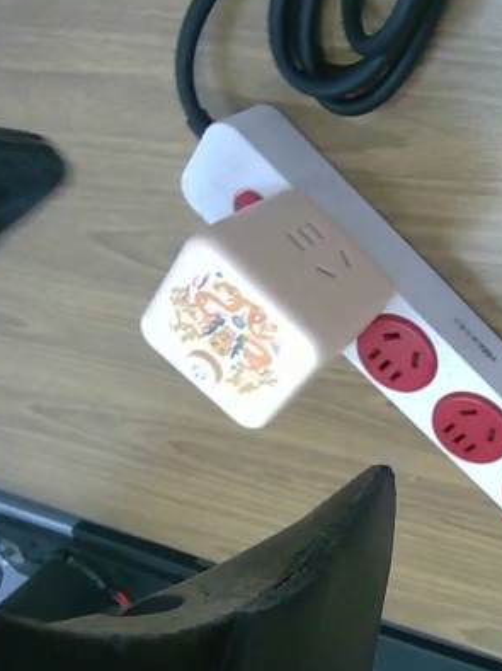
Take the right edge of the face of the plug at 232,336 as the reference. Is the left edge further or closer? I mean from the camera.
Further.
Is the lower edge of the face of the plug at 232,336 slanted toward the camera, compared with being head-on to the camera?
No.
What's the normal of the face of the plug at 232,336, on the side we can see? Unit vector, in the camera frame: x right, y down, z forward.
(-0.56, 0.46, -0.69)
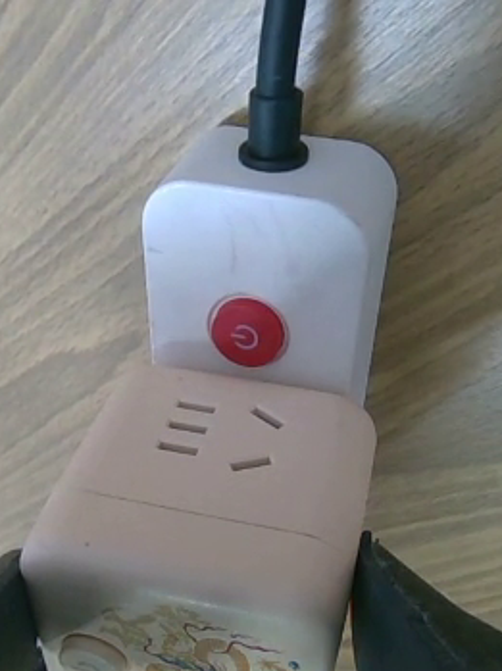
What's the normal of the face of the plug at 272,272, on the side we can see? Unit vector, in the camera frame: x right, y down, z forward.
(-0.32, 0.49, -0.81)
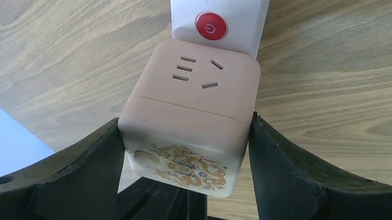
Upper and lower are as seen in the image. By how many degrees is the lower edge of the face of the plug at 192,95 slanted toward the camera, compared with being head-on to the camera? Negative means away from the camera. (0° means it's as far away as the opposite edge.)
38
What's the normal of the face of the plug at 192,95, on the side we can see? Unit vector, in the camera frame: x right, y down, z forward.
(-0.02, -0.57, -0.82)
